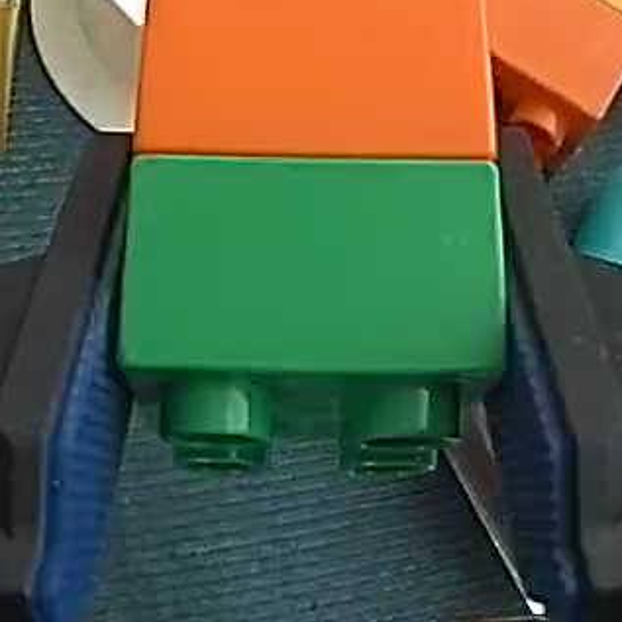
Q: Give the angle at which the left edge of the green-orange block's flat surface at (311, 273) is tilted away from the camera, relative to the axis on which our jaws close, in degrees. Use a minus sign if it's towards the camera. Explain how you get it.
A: Normal (right, down, forward): x=0.02, y=-0.28, z=-0.96
Line between the fingertips: x=1.00, y=0.00, z=0.03
Result: 0
